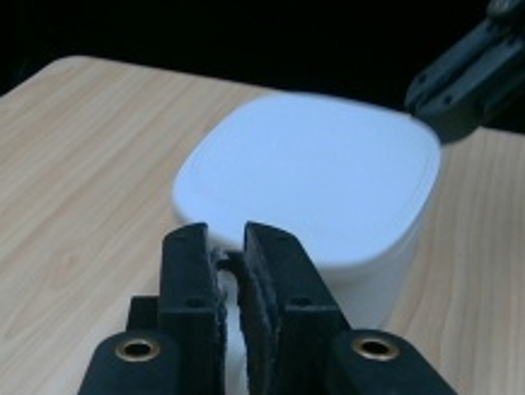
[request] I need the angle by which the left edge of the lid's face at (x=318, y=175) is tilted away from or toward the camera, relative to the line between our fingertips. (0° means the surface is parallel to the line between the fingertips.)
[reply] 3 degrees away from the camera
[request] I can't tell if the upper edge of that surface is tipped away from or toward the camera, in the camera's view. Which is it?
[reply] away from the camera
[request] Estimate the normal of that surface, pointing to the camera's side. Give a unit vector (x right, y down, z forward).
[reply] [0.05, -0.80, -0.60]
